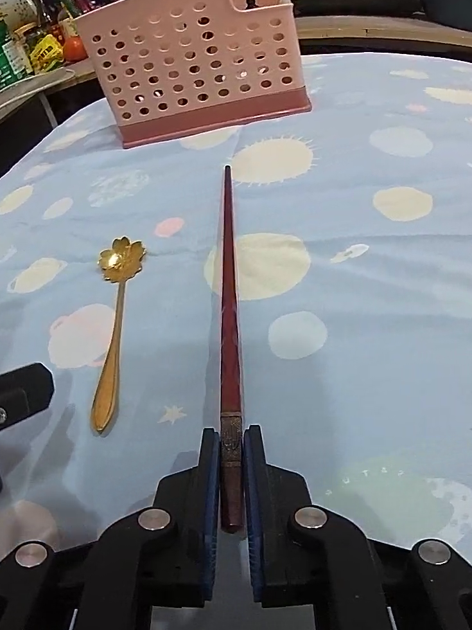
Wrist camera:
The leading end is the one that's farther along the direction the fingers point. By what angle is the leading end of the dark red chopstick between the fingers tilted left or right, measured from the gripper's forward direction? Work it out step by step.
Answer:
Ends: upper 227,166; lower 233,532
Axis, lower to upper (right, down, forward): x=-0.02, y=-0.69, z=0.72
Fingers: x=-0.01, y=-0.19, z=0.98
Result: 1° left
